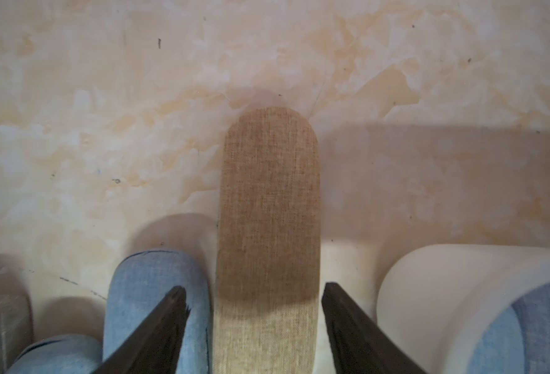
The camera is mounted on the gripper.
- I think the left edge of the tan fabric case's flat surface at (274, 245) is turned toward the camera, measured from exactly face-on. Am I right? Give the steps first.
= Normal (right, down, forward): x=0.19, y=-0.08, z=-0.98
Result: yes
